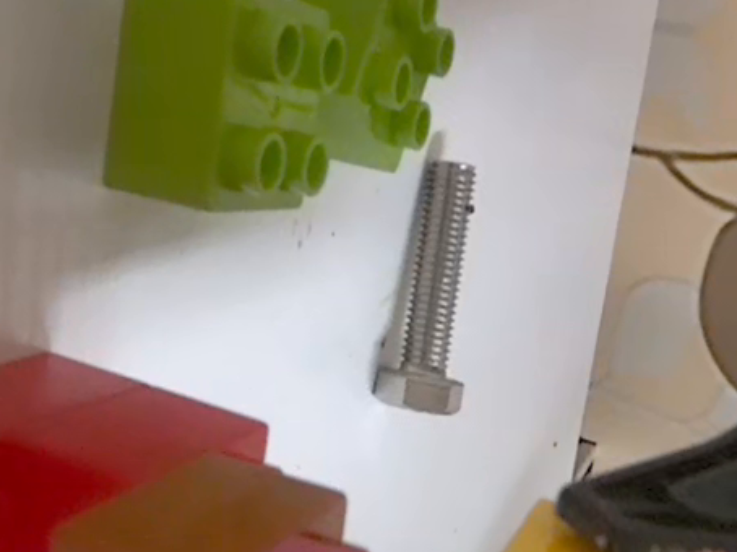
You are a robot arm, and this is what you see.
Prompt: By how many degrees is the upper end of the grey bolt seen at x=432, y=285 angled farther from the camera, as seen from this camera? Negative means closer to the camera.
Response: 2

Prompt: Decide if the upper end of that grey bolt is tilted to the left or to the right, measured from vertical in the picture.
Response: To the right

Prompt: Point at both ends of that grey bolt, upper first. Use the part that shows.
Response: x=451, y=158 and x=413, y=411

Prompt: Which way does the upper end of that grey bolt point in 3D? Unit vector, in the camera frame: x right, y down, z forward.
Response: [0.16, -0.99, 0.04]

